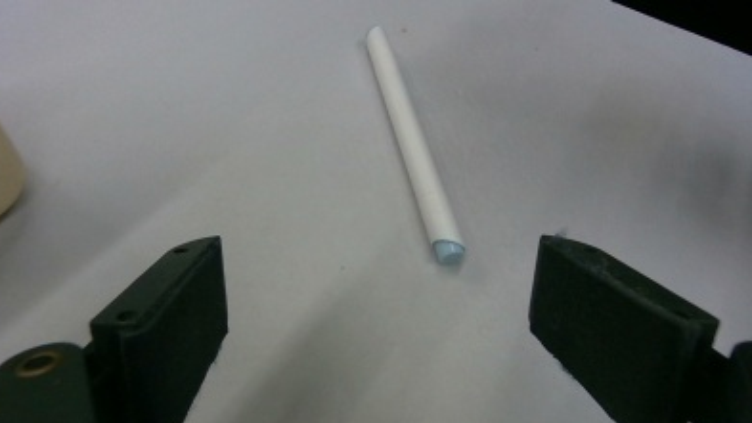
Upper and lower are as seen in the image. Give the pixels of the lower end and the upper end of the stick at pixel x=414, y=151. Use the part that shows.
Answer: x=454, y=266 and x=371, y=28
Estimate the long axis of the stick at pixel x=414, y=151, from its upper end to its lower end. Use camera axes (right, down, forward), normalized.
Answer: x=0.21, y=0.81, z=-0.55
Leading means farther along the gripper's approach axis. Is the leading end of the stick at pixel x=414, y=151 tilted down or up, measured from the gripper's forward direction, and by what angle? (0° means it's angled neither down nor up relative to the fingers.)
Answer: Up by 39 degrees.
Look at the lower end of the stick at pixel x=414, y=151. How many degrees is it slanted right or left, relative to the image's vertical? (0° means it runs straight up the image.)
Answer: Right by 19 degrees.
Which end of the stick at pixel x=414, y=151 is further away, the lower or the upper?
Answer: Upper.
